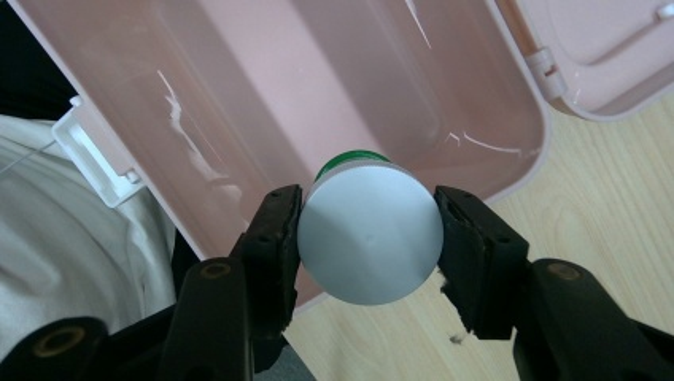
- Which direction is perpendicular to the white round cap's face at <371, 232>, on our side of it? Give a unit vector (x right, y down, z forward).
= (0.02, 0.19, -0.98)
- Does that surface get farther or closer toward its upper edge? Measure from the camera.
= Closer
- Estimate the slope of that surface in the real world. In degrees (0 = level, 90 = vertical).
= 2°
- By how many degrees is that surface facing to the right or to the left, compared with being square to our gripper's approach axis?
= 1° right
